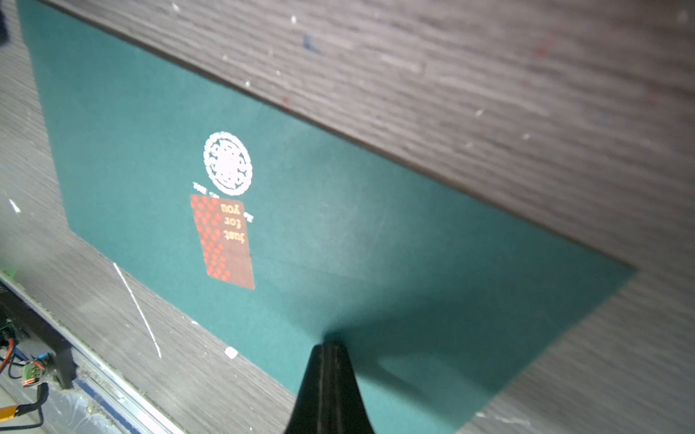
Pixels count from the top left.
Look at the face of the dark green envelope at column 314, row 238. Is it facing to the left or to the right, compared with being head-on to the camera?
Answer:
Left.
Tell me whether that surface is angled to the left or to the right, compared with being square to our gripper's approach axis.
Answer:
Left.
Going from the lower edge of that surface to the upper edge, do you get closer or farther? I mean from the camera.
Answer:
Closer.
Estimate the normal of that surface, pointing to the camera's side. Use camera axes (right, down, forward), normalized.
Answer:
[-0.33, 0.35, -0.88]
